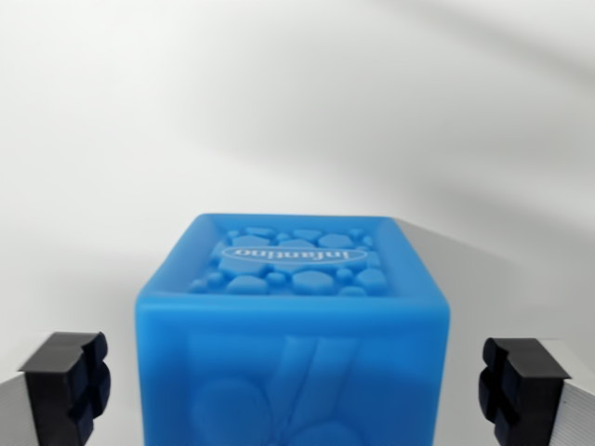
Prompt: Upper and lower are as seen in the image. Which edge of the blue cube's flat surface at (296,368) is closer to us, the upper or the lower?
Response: The upper edge.

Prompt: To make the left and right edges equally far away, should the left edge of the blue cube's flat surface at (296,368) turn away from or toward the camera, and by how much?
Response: Turn it 1° toward the camera.

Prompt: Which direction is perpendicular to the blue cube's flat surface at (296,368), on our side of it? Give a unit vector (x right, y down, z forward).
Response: [-0.01, 0.25, -0.97]

